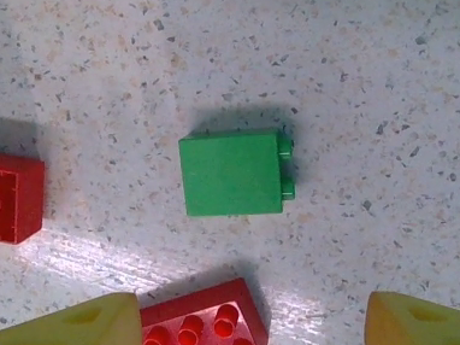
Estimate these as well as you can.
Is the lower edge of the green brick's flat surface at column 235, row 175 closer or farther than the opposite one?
farther
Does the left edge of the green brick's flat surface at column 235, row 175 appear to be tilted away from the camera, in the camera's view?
yes
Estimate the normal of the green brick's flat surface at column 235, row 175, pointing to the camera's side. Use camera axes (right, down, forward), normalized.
(-0.17, 0.24, -0.96)
